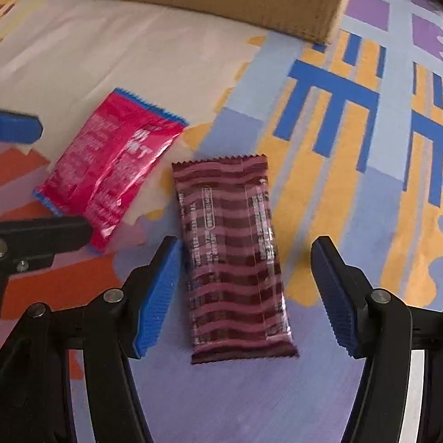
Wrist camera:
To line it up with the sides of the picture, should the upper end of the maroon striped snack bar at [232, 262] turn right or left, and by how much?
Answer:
turn it 7° right
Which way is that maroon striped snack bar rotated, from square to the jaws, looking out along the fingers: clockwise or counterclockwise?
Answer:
counterclockwise
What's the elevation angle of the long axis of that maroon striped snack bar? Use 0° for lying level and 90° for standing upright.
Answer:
2°
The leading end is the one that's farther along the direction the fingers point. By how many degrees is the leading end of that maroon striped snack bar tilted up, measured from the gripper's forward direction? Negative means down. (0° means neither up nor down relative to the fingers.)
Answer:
54
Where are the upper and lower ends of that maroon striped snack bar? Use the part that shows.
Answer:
[220, 156] and [246, 365]
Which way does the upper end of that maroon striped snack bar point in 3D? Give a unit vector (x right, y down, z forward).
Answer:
[-0.10, -0.98, 0.18]
